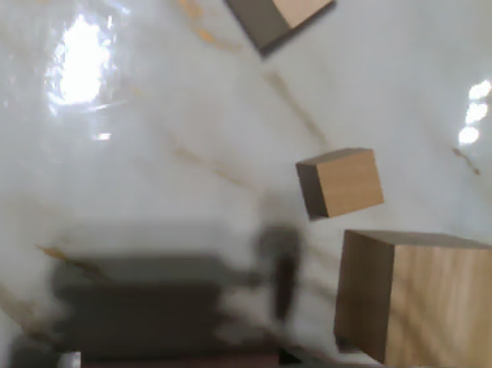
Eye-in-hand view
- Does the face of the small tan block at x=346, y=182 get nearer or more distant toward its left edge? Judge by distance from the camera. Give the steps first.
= Normal (right, down, forward): [0.26, 0.03, -0.97]
Result: Nearer
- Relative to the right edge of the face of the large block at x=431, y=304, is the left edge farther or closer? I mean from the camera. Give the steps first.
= Normal (right, down, forward): [0.27, 0.08, -0.96]
Result: Closer
